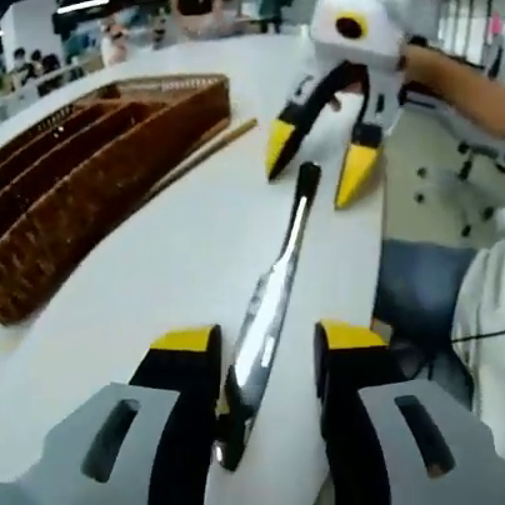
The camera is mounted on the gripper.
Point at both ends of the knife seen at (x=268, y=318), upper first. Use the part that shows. (x=312, y=163) and (x=214, y=466)
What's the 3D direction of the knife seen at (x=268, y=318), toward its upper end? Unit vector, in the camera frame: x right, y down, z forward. x=0.30, y=-0.75, z=0.59
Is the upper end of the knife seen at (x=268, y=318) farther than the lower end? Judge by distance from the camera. yes
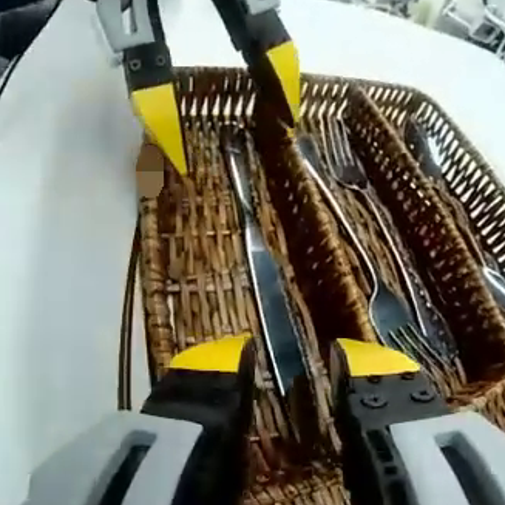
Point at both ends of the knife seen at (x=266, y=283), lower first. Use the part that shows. (x=310, y=435) and (x=228, y=126)
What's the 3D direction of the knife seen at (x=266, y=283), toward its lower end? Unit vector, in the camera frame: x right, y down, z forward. x=0.20, y=0.85, z=-0.48
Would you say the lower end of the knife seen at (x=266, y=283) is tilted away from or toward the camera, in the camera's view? toward
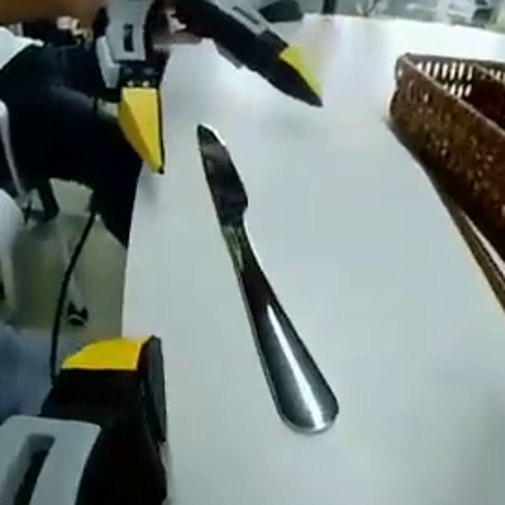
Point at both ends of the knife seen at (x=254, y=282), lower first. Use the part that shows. (x=317, y=433) and (x=206, y=124)
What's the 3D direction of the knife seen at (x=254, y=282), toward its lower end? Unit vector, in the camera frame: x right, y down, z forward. x=0.24, y=0.67, z=-0.71
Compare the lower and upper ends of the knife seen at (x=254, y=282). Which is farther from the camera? upper
